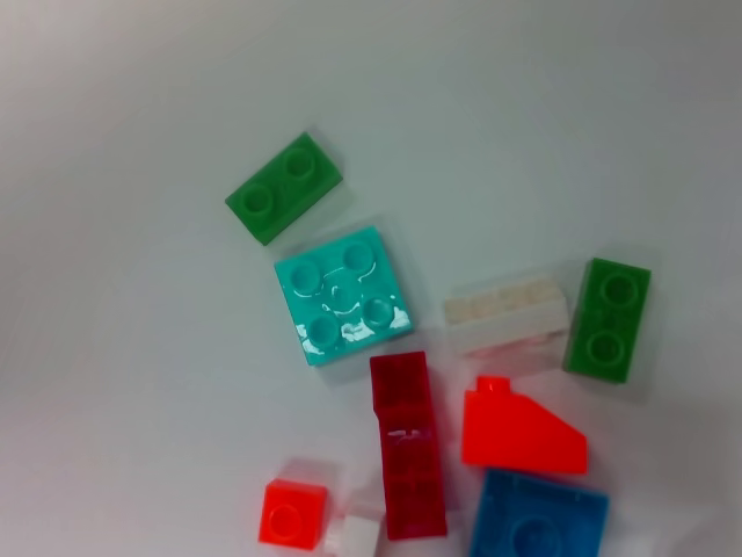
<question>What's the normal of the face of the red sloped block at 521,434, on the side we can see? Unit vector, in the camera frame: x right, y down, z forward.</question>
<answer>x=-0.09, y=-0.09, z=-0.99</answer>
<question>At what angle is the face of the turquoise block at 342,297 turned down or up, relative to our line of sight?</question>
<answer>Up by 7°.</answer>
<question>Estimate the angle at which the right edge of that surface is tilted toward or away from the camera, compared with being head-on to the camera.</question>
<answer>Toward the camera by 7°.</answer>
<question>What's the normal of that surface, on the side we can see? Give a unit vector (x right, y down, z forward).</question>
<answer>x=-0.09, y=-0.15, z=-0.98</answer>
